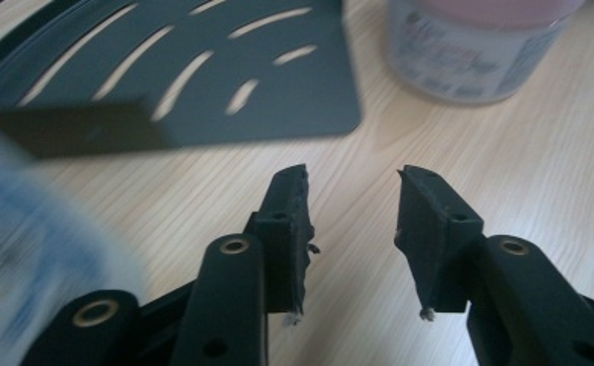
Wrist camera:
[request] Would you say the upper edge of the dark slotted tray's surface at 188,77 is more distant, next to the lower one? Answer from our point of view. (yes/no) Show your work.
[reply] Normal (right, down, forward): x=-0.07, y=-0.49, z=-0.87
Result: yes
